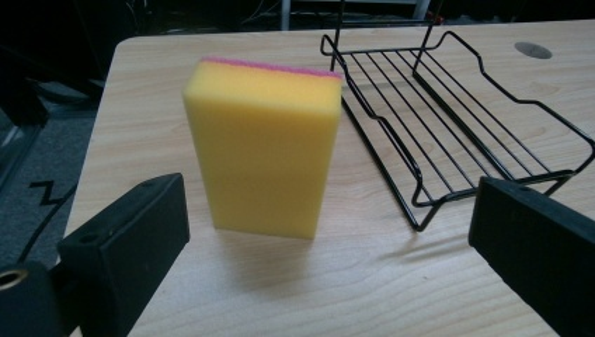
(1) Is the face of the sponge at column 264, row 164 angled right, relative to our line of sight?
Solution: no
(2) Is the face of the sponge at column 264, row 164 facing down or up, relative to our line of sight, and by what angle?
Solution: down by 47°
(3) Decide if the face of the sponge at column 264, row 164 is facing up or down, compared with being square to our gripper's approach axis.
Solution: down
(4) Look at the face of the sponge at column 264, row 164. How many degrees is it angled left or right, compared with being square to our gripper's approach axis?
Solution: left by 7°
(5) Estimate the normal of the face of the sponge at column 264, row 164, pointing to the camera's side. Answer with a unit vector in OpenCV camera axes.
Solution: [-0.10, 0.73, -0.67]
